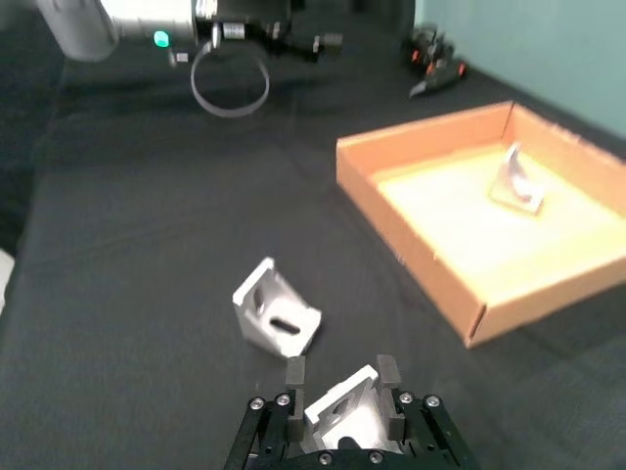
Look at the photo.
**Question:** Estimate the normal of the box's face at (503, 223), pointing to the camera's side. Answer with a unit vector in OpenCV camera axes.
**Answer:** [-0.02, -0.73, -0.68]

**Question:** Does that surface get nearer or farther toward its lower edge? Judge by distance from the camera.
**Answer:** Nearer.

